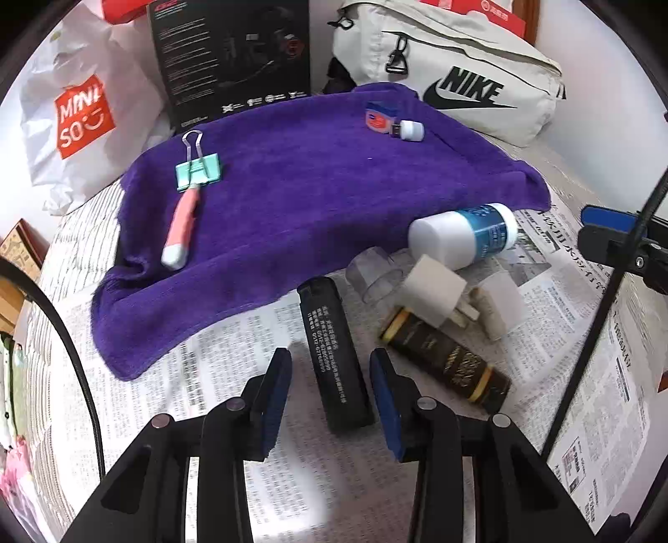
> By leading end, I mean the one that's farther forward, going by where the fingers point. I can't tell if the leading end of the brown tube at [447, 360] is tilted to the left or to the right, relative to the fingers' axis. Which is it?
Left.
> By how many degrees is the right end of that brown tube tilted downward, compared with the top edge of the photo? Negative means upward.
35
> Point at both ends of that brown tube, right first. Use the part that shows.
[504, 401] and [389, 319]
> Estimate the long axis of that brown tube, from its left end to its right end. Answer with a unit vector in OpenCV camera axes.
[0.77, 0.52, -0.37]
